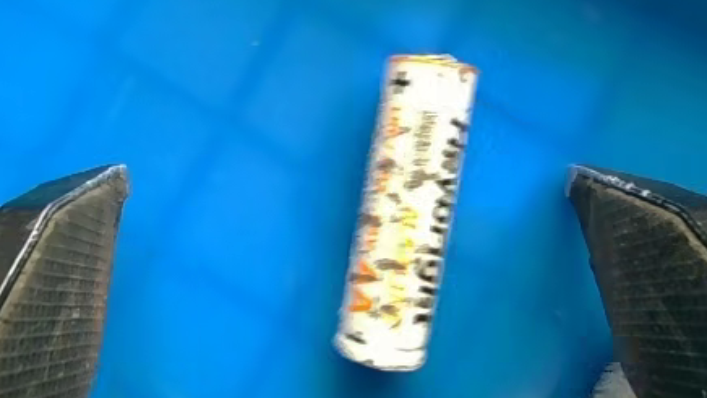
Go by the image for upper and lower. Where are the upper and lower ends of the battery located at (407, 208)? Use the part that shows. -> (438, 54) and (373, 367)
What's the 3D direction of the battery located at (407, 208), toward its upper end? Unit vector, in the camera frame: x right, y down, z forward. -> x=0.21, y=-0.97, z=-0.09
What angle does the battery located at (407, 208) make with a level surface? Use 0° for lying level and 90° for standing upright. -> 0°.
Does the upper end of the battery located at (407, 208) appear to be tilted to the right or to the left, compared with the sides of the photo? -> Right.
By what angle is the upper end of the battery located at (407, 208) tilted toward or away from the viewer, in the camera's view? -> 5° toward.
